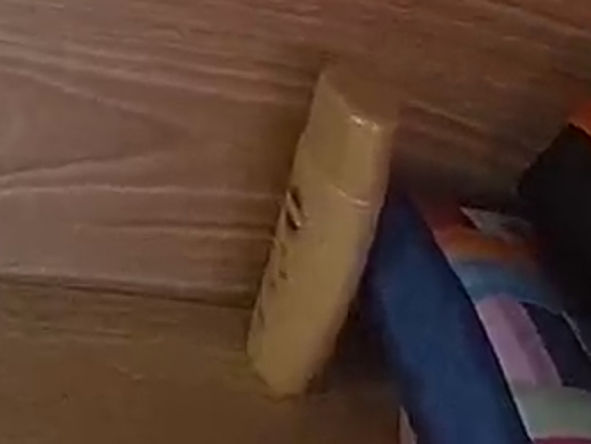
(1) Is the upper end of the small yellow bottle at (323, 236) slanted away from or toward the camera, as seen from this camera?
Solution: Toward
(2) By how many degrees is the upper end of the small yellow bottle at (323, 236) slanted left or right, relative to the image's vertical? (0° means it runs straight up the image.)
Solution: 17 degrees right
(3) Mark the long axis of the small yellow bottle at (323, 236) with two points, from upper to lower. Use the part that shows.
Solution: (365, 75) and (270, 394)
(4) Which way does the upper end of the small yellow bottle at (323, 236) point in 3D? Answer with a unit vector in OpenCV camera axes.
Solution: x=0.27, y=-0.84, z=-0.47
